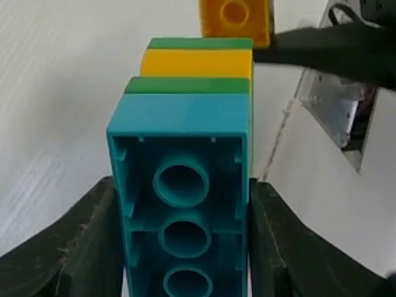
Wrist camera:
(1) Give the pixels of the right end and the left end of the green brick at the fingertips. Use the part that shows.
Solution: (249, 85) and (125, 85)
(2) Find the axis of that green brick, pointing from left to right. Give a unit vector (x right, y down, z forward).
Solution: [1.00, 0.01, -0.09]
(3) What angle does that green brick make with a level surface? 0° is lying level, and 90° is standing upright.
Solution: 49°
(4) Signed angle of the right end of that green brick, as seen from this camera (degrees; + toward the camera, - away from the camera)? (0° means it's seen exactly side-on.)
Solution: 6
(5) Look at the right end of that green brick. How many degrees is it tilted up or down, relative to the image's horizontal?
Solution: 0°
